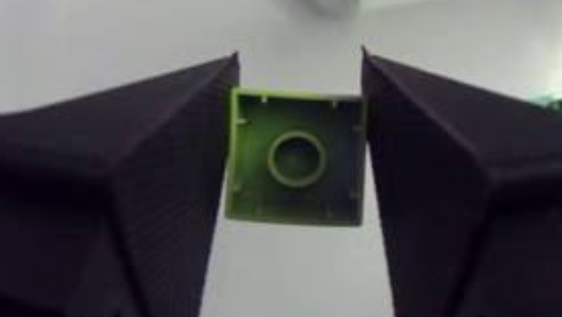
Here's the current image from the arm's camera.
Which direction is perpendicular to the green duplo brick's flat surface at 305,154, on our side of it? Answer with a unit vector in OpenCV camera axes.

[-0.06, 0.16, -0.99]

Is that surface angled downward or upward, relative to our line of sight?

down

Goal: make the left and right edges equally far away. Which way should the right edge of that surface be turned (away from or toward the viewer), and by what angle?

0 deg

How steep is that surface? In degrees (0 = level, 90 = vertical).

14 deg

